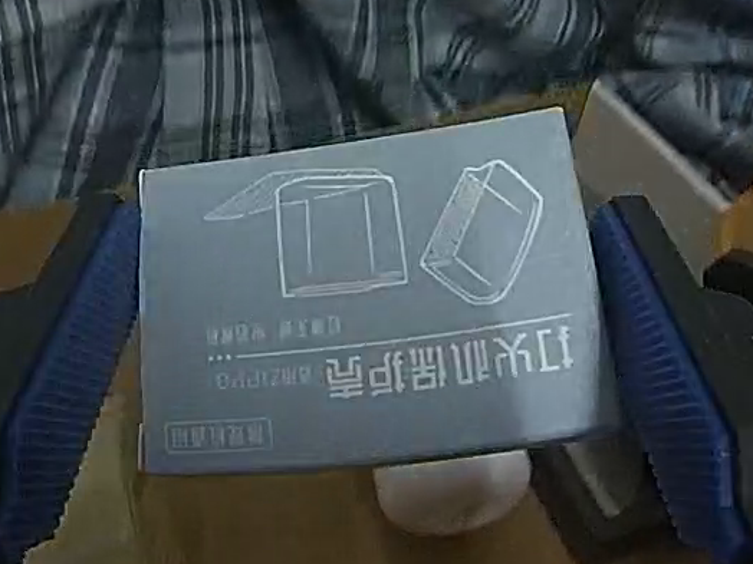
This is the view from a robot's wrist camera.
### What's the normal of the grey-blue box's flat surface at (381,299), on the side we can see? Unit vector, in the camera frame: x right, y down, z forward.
(-0.15, -0.25, -0.96)

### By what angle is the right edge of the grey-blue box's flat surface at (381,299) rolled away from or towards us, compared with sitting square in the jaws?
10° towards us

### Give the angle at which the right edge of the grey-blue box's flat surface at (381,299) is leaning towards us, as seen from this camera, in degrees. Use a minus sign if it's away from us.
8

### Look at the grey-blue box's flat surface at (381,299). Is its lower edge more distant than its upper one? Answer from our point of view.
Nope

